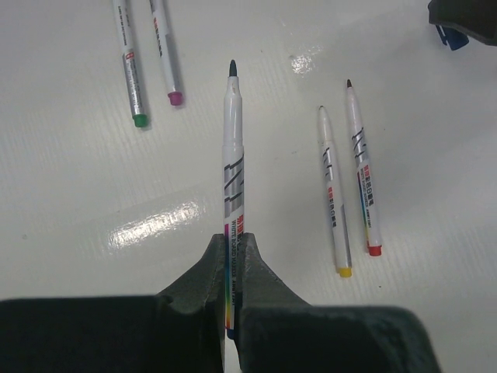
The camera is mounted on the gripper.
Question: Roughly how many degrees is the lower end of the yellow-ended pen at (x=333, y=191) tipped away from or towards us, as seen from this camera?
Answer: Towards by 1 deg

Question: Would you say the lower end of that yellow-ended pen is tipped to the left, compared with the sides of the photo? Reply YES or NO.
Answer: NO

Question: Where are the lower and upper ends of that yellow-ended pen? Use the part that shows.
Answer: (x=346, y=277) and (x=321, y=106)

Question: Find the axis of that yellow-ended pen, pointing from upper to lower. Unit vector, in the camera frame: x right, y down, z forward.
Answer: [0.13, 0.99, -0.06]

